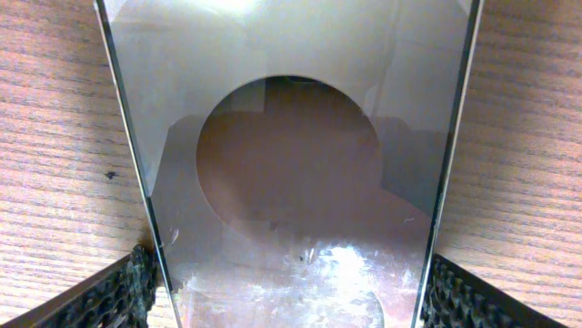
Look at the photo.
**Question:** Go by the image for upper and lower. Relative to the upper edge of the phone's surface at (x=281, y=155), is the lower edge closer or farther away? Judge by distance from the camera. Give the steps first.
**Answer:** Normal (right, down, forward): (-0.03, 0.37, -0.93)
Result: farther away

